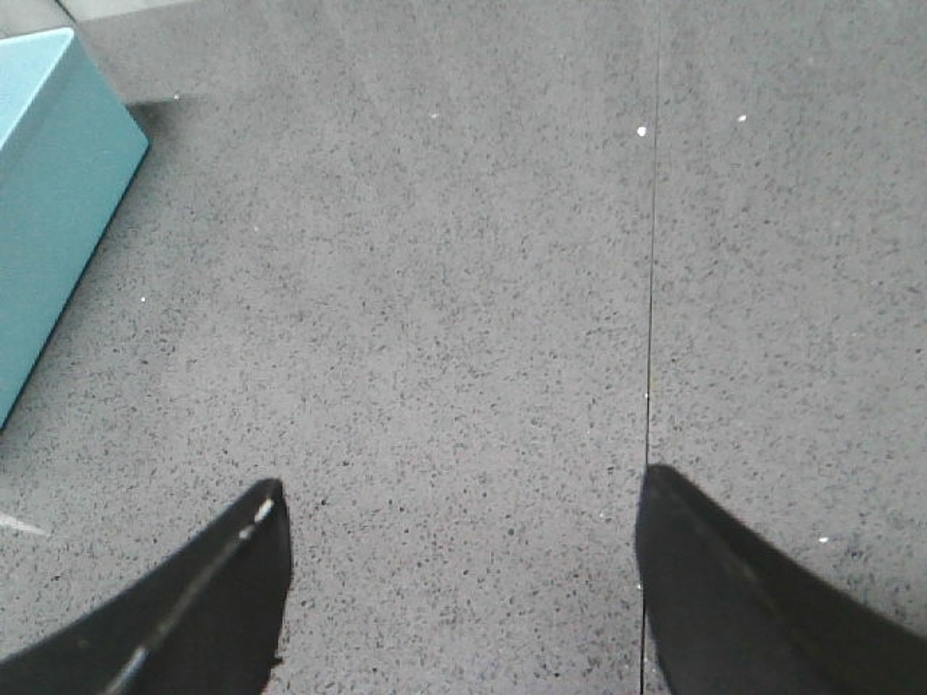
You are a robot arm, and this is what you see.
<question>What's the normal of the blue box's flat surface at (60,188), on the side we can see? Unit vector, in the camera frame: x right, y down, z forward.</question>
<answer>x=0.97, y=0.06, z=-0.23</answer>
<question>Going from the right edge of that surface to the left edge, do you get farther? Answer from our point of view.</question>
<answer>no</answer>
